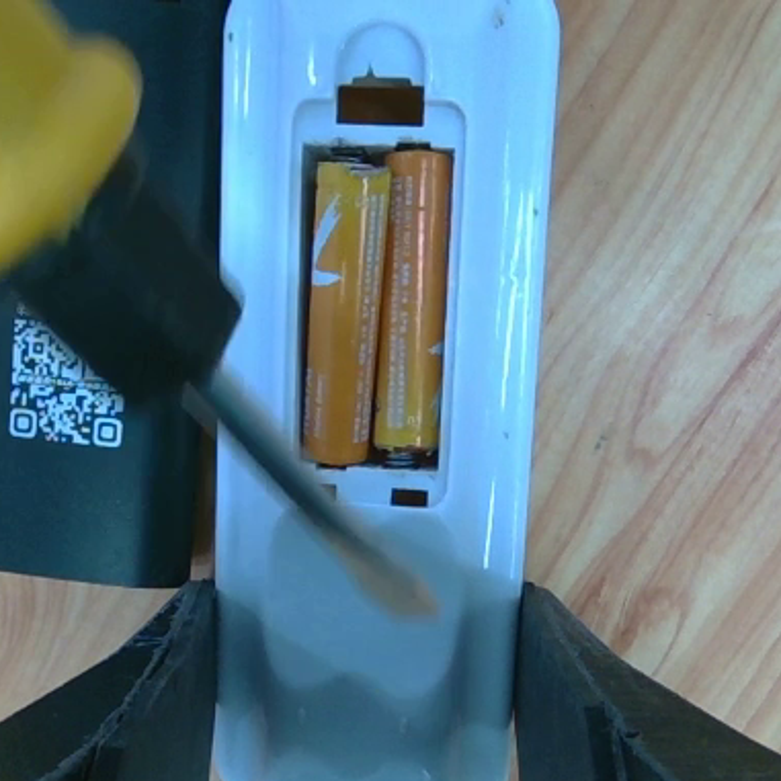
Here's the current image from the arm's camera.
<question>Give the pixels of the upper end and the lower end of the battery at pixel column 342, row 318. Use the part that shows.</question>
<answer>column 357, row 162 and column 329, row 465</answer>
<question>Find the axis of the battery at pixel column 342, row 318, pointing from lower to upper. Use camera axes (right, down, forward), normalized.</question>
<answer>x=0.10, y=-0.99, z=-0.04</answer>
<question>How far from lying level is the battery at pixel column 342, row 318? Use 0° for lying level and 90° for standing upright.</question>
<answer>2°</answer>
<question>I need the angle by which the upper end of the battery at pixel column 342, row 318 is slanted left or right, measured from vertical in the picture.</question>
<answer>right by 5°</answer>
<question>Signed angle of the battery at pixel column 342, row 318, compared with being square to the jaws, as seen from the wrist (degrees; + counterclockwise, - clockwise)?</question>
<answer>-6</answer>
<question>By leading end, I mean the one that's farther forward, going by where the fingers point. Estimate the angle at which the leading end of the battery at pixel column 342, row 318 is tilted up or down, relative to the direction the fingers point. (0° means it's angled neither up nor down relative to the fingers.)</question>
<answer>up by 49°</answer>
